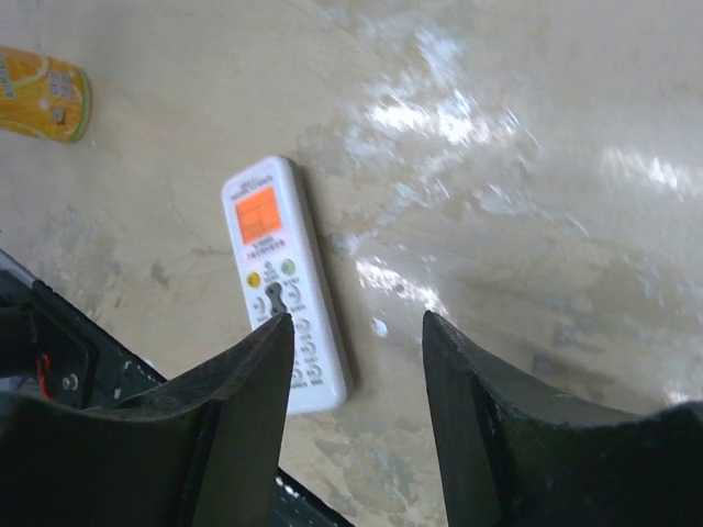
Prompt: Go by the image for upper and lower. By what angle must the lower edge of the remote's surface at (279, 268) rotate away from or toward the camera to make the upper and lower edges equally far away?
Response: Turn it 3° toward the camera.

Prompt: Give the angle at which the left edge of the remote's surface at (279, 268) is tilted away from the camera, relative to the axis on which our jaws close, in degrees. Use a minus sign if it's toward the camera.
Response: 31

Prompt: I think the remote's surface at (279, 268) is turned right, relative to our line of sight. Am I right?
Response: No.

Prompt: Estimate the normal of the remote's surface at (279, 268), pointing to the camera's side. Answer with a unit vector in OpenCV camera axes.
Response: (-0.53, 0.03, -0.85)

